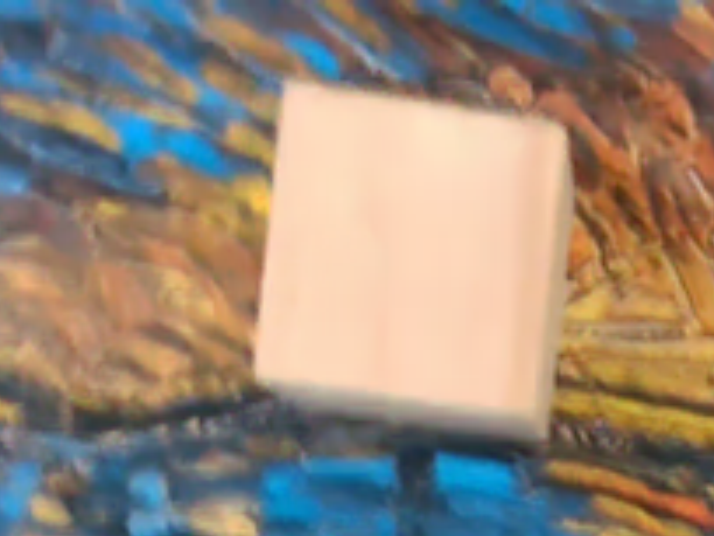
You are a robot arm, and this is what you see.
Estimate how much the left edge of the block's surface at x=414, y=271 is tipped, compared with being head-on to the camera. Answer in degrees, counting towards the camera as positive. -7
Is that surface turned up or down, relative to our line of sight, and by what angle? 11° up
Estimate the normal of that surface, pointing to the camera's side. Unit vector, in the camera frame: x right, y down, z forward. [-0.15, -0.18, -0.97]
